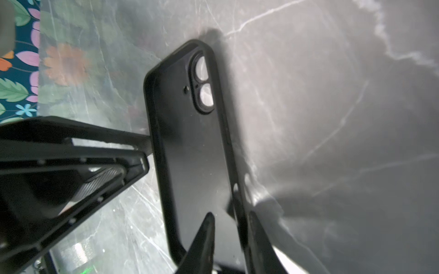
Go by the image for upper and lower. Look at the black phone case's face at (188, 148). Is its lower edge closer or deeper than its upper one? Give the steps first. Normal (right, down, forward): x=-0.56, y=0.09, z=-0.82
Result: Deeper
